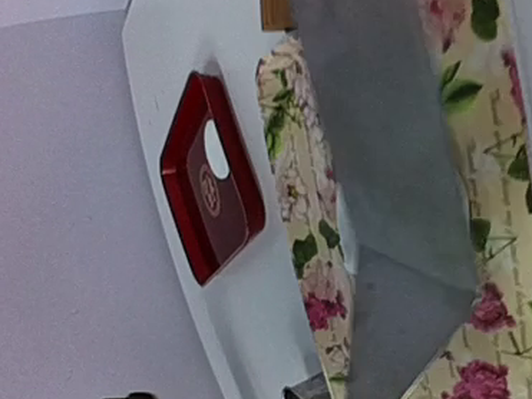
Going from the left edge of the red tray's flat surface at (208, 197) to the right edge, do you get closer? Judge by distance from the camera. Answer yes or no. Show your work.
Normal (right, down, forward): x=-0.88, y=0.25, z=-0.40
Result: yes
